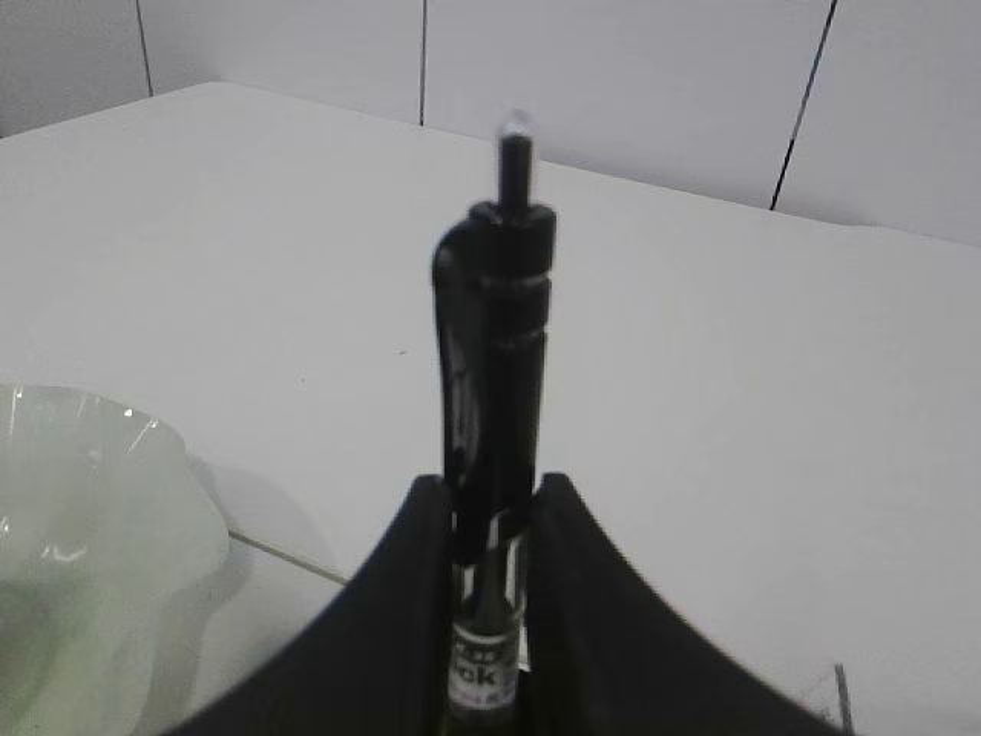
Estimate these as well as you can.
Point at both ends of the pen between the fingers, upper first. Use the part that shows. (505, 113) and (478, 727)
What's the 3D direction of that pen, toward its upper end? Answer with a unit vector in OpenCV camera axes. (0.04, -0.92, -0.39)
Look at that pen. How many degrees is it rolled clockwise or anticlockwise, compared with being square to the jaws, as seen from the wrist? 2° clockwise.
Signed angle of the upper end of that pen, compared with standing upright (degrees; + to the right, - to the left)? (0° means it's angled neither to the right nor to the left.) -3
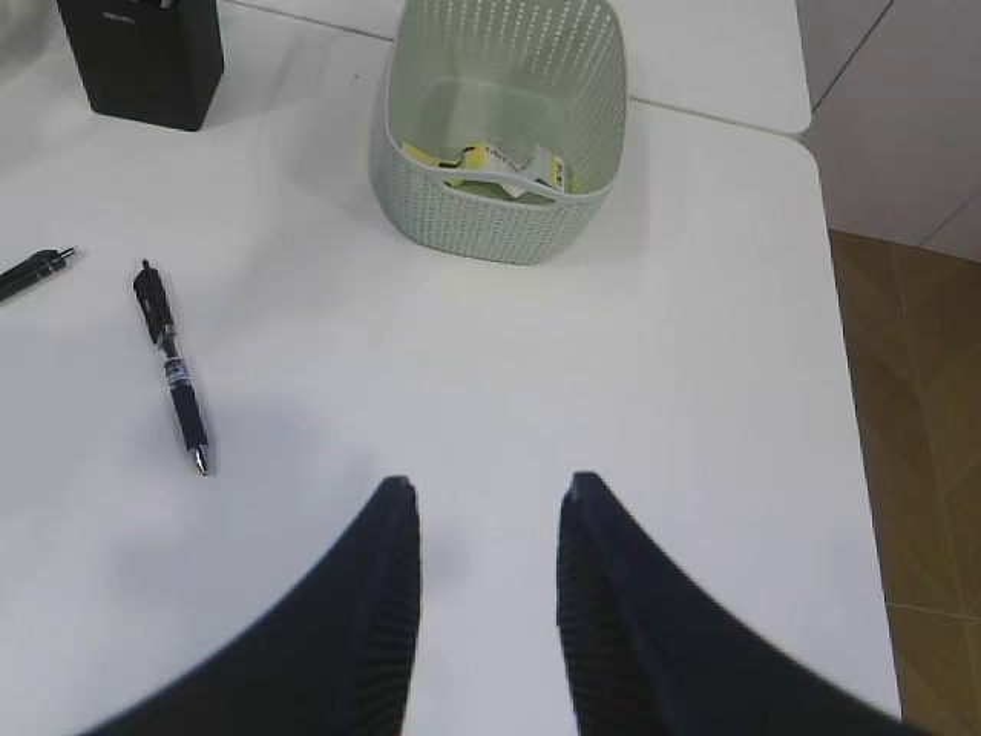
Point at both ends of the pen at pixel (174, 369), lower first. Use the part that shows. (207, 474) and (141, 261)
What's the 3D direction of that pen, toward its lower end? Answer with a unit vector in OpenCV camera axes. (0.42, 0.83, -0.37)
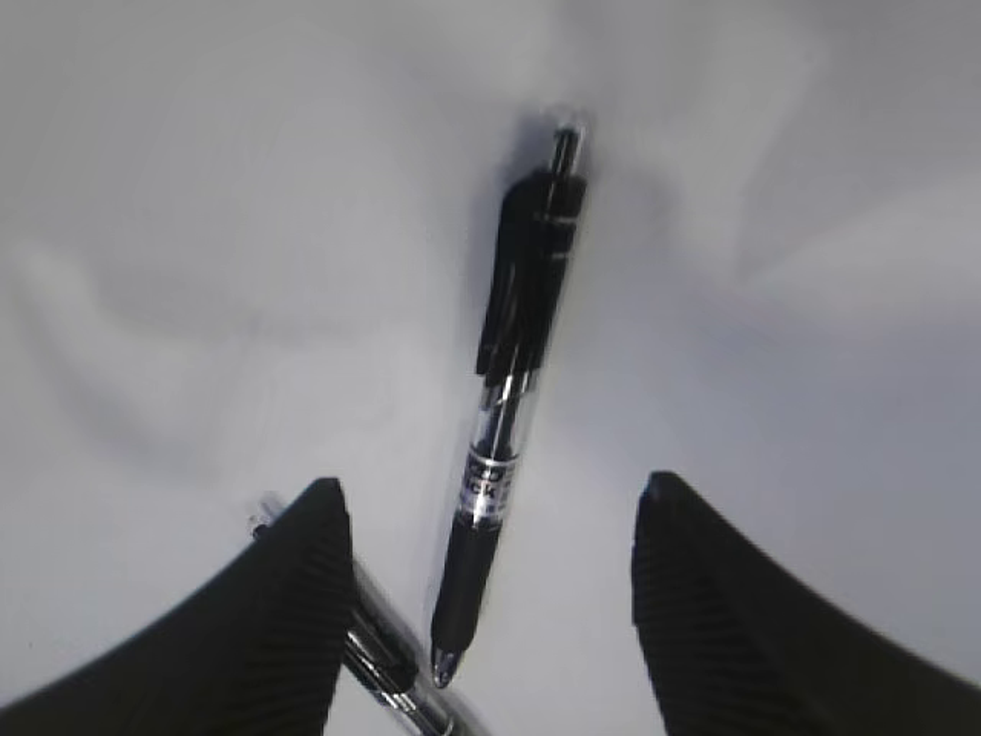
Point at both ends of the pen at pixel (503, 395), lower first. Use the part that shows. (443, 687) and (560, 121)
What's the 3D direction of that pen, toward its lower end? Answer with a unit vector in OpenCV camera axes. (-0.18, 0.90, 0.41)
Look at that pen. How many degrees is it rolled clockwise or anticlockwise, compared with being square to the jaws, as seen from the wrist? 10° clockwise.
